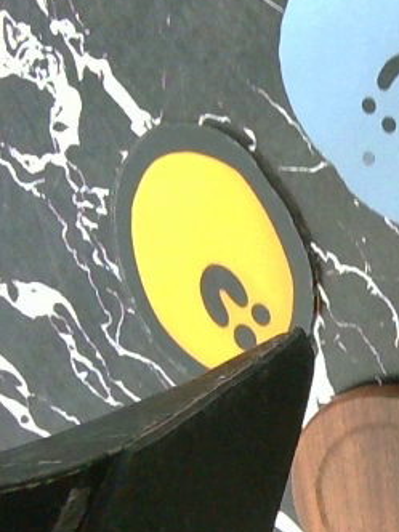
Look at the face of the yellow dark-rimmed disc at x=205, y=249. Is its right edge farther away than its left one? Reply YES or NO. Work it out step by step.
Normal (right, down, forward): x=-0.70, y=0.27, z=-0.66
Result: NO
